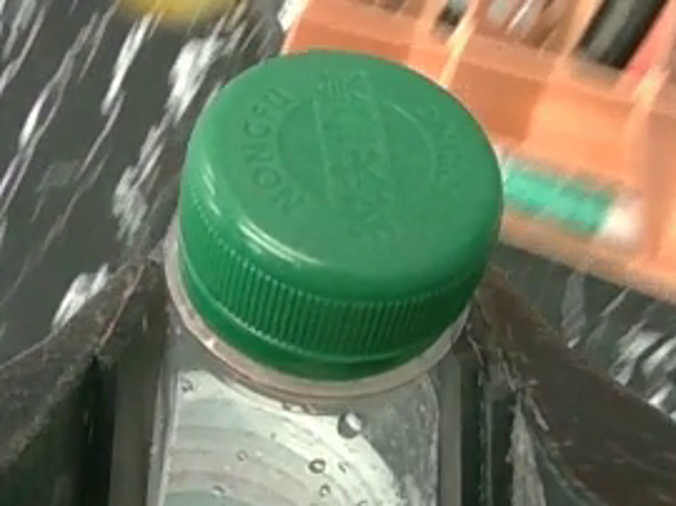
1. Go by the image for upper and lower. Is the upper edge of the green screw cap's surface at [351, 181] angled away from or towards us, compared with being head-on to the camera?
away from us
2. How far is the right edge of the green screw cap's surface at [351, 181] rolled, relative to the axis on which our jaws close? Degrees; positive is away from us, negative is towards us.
7
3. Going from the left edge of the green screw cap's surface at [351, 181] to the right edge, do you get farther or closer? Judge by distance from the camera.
farther
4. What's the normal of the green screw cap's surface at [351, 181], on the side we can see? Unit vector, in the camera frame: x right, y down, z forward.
[0.11, -0.58, -0.80]
